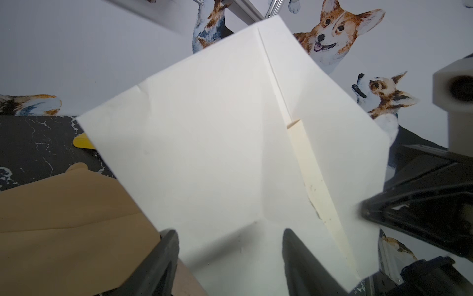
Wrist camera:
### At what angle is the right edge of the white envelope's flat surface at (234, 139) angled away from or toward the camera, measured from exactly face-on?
15° away from the camera.

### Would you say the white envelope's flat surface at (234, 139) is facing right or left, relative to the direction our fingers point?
Right.

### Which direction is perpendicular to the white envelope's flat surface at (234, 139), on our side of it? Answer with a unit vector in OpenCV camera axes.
x=0.27, y=0.01, z=-0.96

